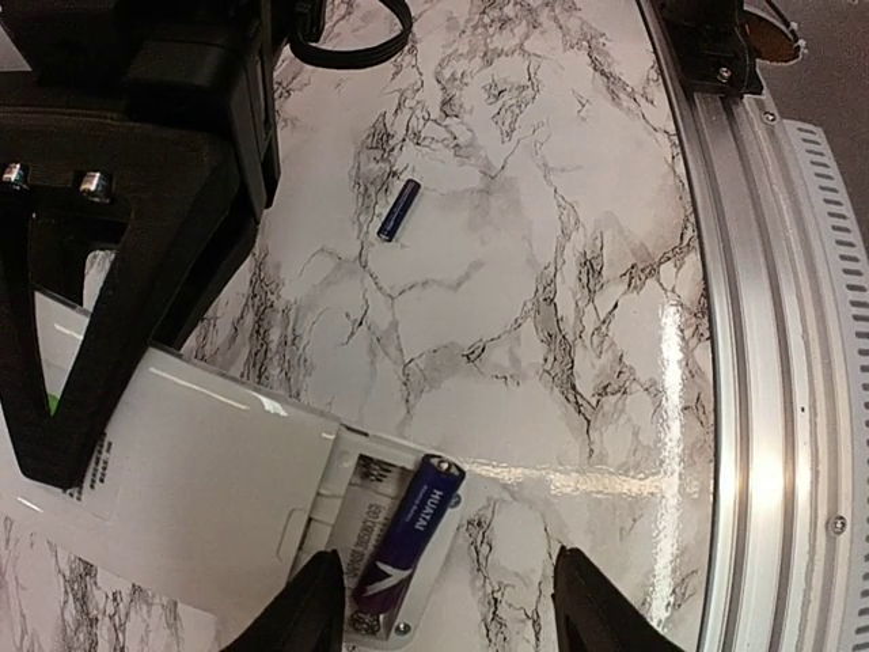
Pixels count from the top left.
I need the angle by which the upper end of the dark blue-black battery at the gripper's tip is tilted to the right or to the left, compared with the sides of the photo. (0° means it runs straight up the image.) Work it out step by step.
Ends: upper (447,460); lower (365,615)
Result: right by 28 degrees

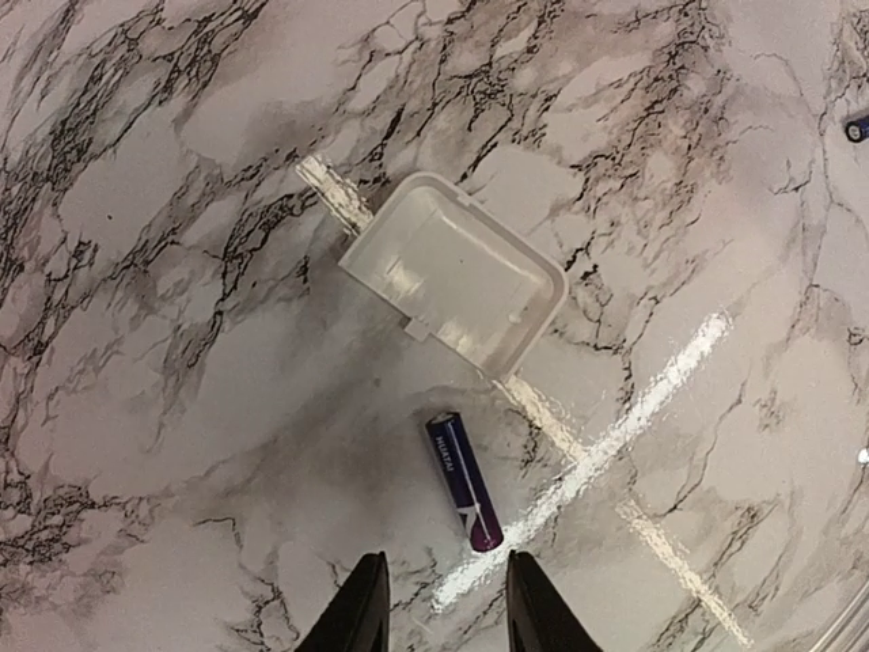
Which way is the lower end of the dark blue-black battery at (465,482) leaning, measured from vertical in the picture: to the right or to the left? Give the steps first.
Ends: lower (490,550); upper (441,414)
Result: right

